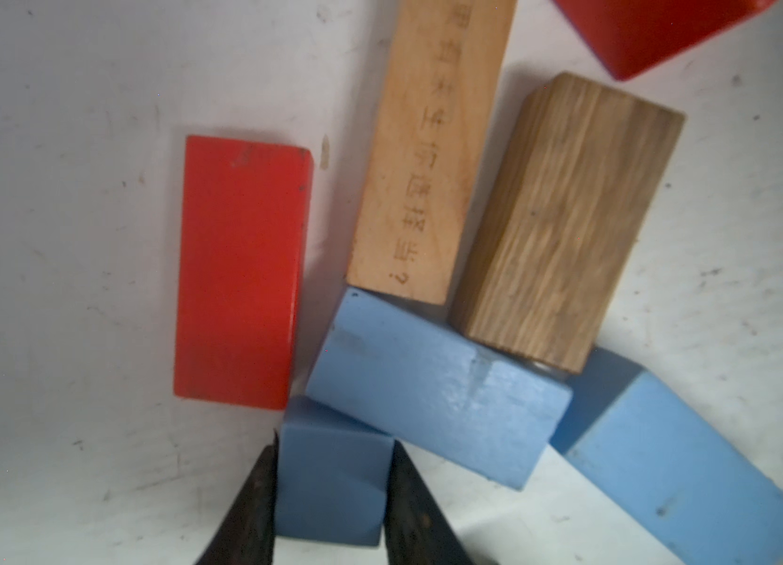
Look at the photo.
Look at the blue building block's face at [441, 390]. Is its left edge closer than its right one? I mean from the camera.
yes
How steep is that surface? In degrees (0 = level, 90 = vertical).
2 deg
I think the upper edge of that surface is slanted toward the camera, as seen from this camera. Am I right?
yes
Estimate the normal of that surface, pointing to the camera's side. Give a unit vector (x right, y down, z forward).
(0.13, 0.18, -0.97)
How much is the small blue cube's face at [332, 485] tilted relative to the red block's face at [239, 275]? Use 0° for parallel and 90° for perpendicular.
2 deg
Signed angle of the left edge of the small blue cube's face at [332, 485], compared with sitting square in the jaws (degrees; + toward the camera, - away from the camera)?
0
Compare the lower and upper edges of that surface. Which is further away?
lower
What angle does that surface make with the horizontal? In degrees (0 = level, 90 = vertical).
2 deg
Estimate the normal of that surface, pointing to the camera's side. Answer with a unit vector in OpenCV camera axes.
(0.19, 0.14, -0.97)
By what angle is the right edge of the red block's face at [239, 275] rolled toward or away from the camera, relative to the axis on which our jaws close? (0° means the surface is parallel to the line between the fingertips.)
2 deg toward
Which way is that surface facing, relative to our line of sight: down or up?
down
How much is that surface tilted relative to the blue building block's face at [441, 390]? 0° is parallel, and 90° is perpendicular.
2 deg
